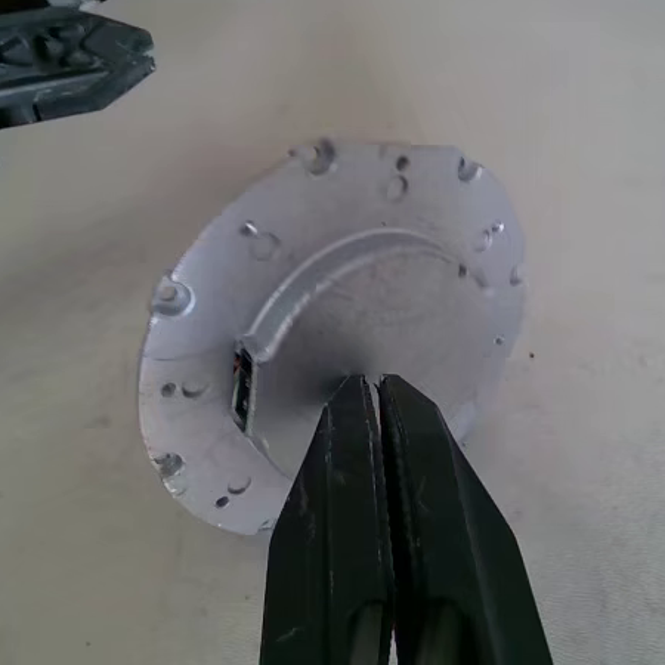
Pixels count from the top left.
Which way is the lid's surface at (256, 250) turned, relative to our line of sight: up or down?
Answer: down
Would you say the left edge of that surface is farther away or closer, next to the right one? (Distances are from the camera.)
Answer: closer
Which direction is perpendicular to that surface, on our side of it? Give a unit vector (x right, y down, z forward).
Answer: (0.45, 0.38, -0.81)
